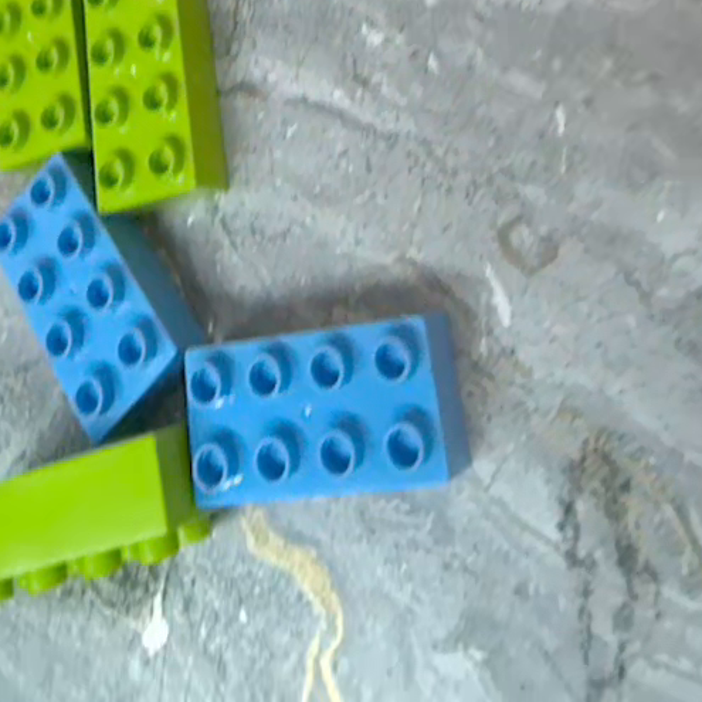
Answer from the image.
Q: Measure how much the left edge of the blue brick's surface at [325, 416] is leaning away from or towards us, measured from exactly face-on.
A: 22 degrees away from us
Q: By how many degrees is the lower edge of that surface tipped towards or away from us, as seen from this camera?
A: 5 degrees away from us
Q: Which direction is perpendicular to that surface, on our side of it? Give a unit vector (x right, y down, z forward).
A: [-0.36, 0.04, -0.93]
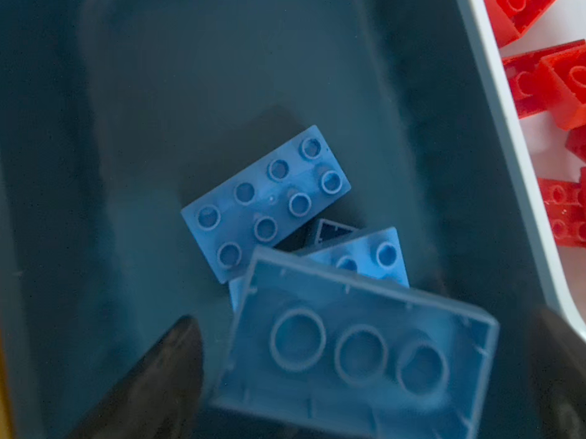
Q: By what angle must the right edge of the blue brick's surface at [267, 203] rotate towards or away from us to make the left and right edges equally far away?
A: turn it 5 degrees towards us
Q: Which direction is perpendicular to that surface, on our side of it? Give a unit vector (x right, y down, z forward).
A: [0.15, 0.03, -0.99]
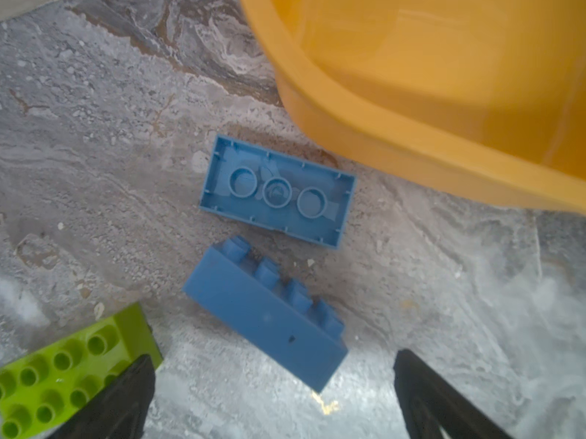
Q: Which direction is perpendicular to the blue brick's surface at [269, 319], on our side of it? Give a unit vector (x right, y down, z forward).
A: [0.05, 0.03, -1.00]
